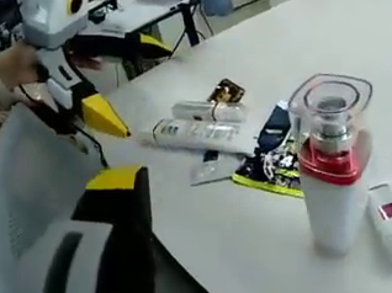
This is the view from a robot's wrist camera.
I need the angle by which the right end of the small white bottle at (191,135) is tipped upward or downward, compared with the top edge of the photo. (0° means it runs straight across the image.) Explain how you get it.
Ends: right (244,137); left (138,131)
Result: Down by 3 degrees.
